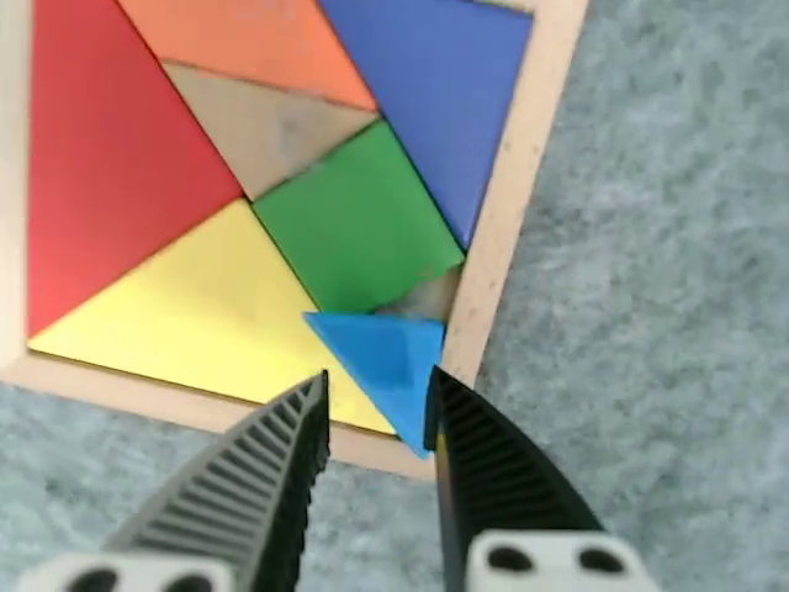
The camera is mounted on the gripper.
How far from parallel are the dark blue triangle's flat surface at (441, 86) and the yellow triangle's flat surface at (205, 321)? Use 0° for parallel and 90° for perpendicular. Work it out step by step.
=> Normal (right, down, forward): (0.02, 0.37, -0.93)
Other normal: (-0.04, 0.33, -0.94)
Result: 4 degrees.
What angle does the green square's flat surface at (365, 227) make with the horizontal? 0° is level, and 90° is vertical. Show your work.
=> Normal (right, down, forward): (0.00, 0.35, -0.94)
Up: (-0.04, 0.34, -0.94)
Result: 3 degrees.
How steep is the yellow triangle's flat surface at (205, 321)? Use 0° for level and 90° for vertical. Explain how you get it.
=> Normal (right, down, forward): (-0.04, 0.33, -0.94)
Up: (-0.04, 0.34, -0.94)
Result: 0 degrees.
